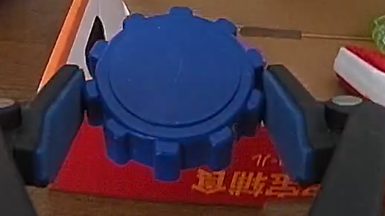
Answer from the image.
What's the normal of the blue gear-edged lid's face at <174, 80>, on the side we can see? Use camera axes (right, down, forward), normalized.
[-0.01, -0.57, -0.82]
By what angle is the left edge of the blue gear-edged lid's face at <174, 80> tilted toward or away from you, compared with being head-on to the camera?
3° away from me
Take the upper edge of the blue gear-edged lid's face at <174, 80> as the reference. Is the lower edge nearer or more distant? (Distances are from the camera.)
nearer
